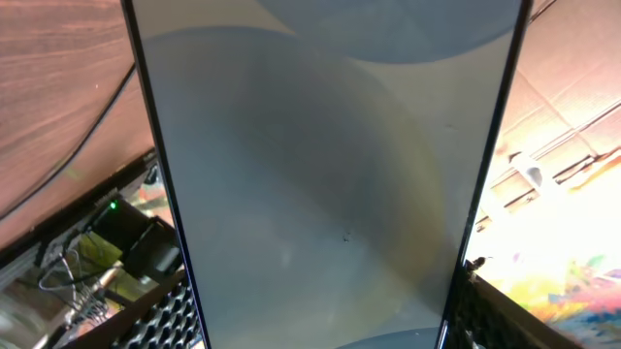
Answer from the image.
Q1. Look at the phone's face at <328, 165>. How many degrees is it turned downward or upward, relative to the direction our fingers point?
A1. Up by 3 degrees.

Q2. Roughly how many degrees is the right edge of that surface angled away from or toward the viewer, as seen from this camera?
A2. Away by 4 degrees.

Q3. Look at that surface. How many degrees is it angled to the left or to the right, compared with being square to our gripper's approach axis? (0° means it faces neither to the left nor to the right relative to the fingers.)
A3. Right by 1 degree.

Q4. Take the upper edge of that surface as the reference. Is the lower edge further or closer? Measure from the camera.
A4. Further.

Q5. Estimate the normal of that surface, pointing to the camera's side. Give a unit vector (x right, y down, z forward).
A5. x=0.02, y=0.40, z=-0.92

